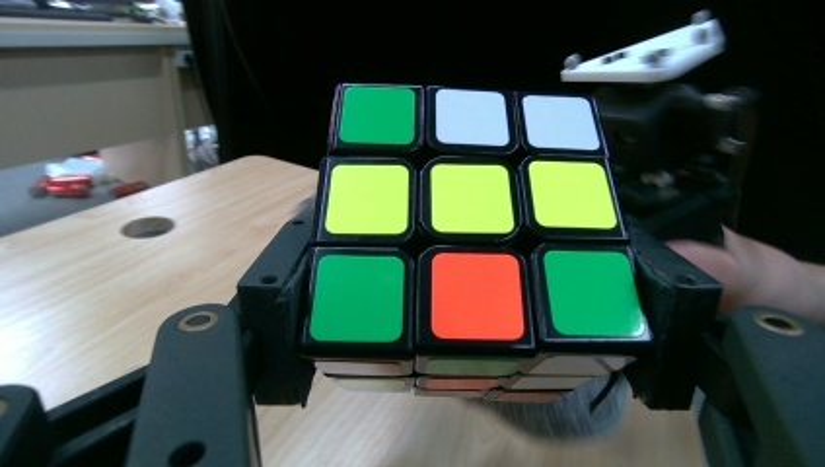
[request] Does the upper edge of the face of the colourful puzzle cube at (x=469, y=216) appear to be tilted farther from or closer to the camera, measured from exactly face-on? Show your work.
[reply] Normal (right, down, forward): [0.00, -0.41, -0.91]
Result: farther from the camera
